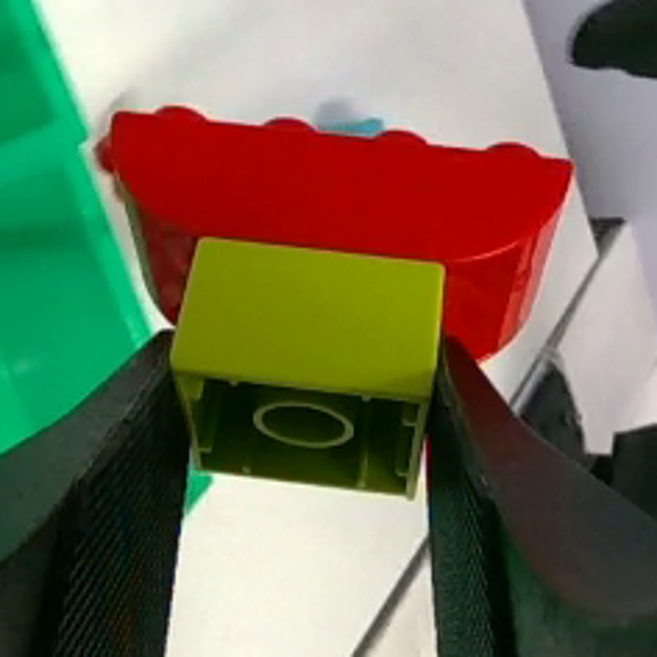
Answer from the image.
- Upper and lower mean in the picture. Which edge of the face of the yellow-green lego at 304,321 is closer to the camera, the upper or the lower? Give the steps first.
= Normal (right, down, forward): x=0.01, y=-0.44, z=-0.90
Result: the lower edge
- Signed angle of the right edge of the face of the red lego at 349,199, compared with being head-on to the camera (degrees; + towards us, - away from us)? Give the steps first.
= Normal (right, down, forward): x=0.00, y=-0.41, z=-0.91
Result: -1
